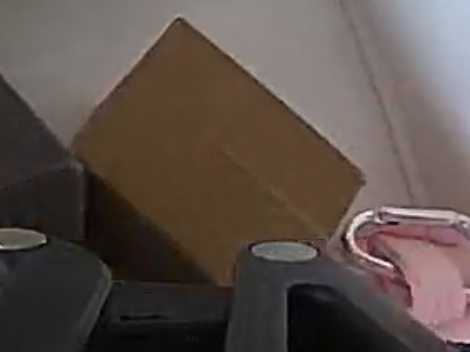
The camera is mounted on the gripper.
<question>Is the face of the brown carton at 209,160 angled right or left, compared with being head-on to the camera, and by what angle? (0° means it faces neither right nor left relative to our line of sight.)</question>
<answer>Right by 24 deg.</answer>
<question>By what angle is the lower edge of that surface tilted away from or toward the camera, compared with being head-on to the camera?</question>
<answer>Toward the camera by 20 deg.</answer>
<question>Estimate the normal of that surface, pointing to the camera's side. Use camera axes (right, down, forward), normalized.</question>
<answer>[0.41, -0.30, -0.86]</answer>
